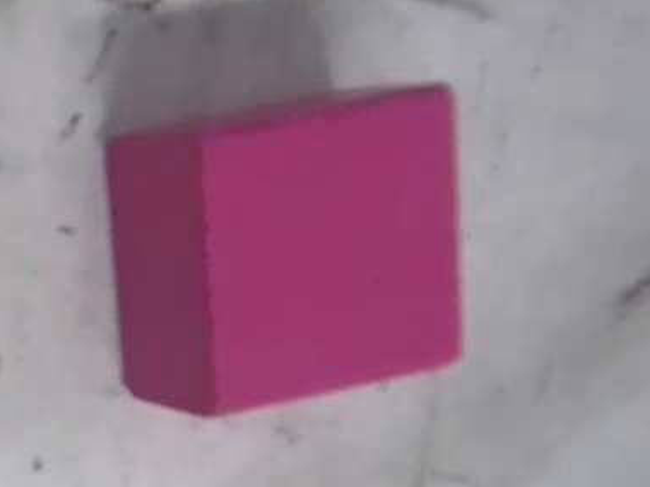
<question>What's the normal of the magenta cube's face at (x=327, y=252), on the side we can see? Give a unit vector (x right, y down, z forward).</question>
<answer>(0.67, 0.09, -0.74)</answer>
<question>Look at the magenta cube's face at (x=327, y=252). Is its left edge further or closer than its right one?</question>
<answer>Closer</answer>
